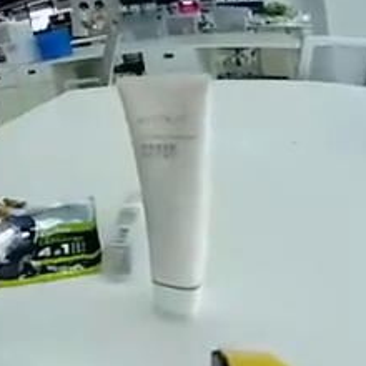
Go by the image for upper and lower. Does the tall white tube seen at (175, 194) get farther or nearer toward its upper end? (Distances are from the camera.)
nearer
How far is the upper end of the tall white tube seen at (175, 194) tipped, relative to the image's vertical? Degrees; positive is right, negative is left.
-4
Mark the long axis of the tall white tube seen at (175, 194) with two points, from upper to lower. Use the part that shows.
(161, 74) and (177, 315)
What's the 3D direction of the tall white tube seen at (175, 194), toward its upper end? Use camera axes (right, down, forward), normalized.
x=-0.06, y=-0.92, z=-0.39
